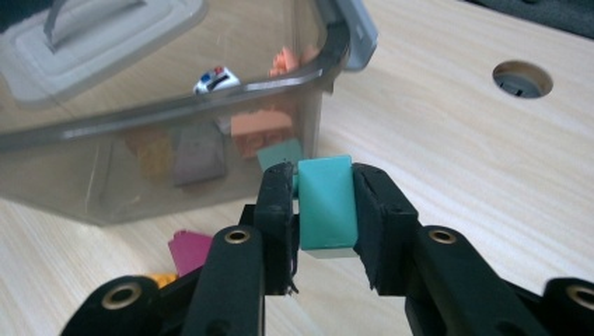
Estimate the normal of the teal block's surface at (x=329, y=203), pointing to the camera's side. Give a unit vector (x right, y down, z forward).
(-0.07, -0.43, -0.90)
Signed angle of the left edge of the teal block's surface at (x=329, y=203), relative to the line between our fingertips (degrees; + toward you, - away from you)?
-5
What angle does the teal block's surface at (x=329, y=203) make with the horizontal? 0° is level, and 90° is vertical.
5°
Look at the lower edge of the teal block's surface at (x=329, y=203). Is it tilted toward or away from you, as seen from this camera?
Toward me
